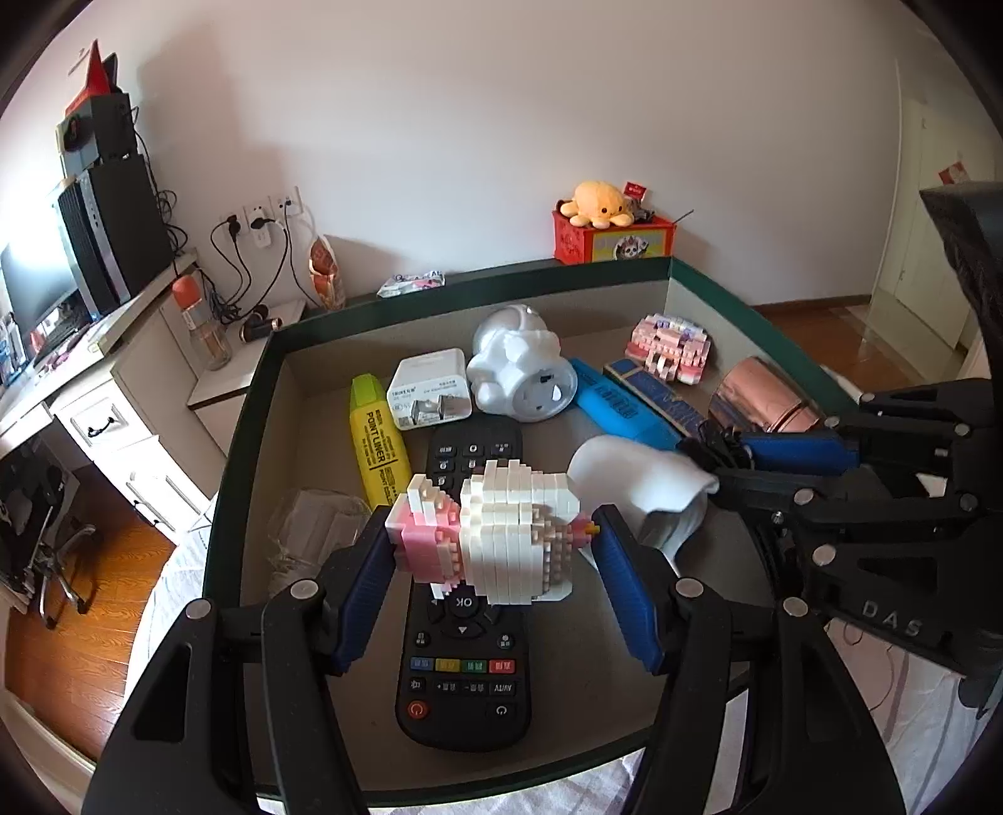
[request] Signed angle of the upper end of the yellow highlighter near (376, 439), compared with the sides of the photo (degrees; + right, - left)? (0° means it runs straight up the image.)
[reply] -14
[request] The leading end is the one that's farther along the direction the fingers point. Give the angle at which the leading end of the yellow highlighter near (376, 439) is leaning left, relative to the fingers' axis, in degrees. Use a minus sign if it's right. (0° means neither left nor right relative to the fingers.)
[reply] 25
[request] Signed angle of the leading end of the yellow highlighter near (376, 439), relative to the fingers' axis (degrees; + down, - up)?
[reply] -32
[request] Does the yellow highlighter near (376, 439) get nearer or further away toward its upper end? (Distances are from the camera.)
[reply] further away
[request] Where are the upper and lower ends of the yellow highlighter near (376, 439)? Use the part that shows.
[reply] (361, 374) and (393, 504)
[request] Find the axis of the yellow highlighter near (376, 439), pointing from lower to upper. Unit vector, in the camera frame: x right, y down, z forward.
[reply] x=-0.39, y=-0.68, z=0.62
